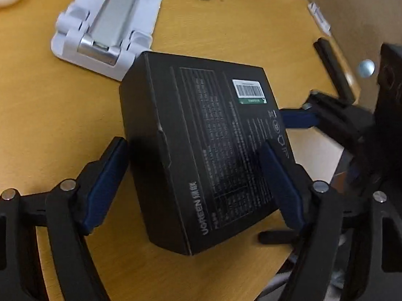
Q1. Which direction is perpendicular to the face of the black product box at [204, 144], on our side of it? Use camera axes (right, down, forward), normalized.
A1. x=0.57, y=-0.16, z=-0.81

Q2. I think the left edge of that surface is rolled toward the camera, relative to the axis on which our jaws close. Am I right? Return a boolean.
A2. True

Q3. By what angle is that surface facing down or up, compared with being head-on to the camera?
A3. Up by 13 deg

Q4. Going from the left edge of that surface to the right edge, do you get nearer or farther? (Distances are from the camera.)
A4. Farther

